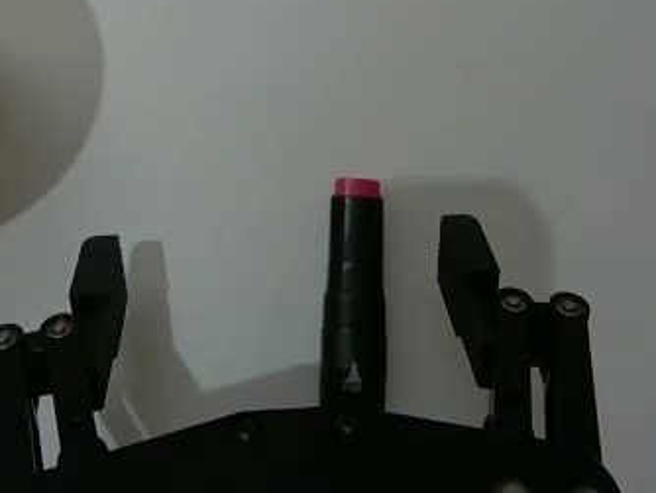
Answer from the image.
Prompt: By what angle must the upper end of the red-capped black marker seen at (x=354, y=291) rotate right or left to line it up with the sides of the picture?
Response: turn it left by 1°

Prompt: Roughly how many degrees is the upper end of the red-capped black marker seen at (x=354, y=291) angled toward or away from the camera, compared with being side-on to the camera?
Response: away by 2°

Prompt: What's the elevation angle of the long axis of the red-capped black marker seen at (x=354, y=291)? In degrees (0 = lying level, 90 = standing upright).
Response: 3°

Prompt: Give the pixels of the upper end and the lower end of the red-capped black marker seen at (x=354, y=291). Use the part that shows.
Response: (x=356, y=178) and (x=351, y=414)

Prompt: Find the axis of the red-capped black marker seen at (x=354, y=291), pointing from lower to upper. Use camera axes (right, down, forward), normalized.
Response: (0.04, -0.99, 0.09)

